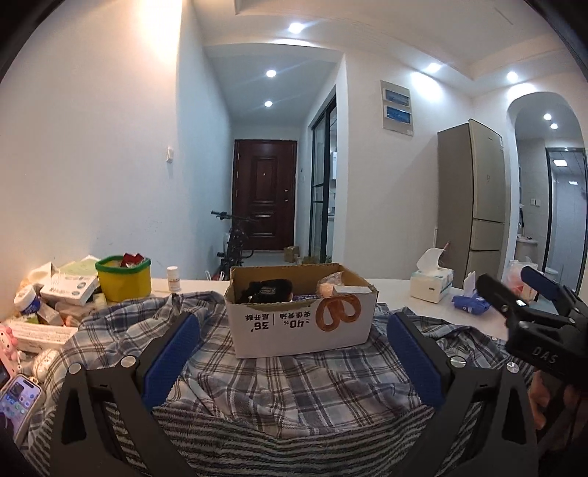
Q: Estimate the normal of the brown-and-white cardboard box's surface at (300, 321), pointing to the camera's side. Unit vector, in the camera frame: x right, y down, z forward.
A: x=0.20, y=0.17, z=-0.96
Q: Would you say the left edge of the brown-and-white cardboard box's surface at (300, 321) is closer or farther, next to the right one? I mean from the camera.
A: Closer
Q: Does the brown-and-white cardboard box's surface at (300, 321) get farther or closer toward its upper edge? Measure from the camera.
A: Closer
